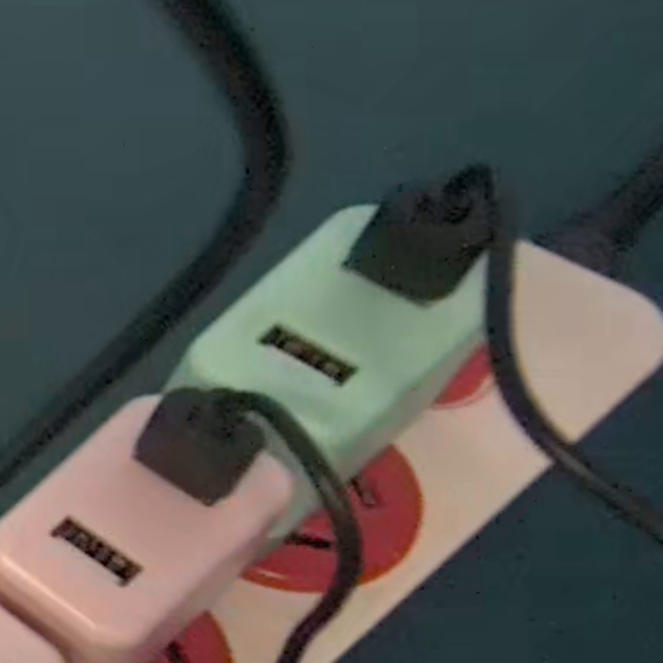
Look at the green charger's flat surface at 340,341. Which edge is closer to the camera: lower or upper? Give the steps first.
Normal (right, down, forward): [0.27, -0.54, -0.80]
Result: the lower edge
